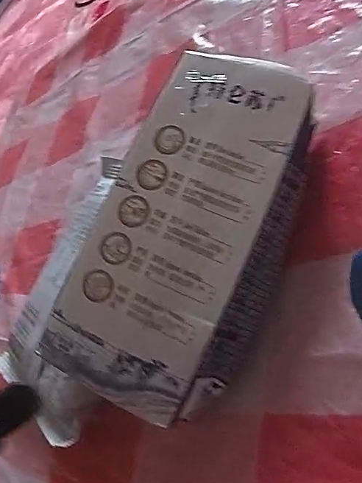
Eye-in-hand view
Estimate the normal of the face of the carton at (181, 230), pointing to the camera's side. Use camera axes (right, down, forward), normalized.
[-0.24, -0.19, -0.95]
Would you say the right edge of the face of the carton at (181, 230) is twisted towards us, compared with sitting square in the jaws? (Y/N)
Y
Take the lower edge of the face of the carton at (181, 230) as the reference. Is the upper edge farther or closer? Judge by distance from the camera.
Farther
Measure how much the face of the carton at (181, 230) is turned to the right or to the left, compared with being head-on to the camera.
To the left by 14°
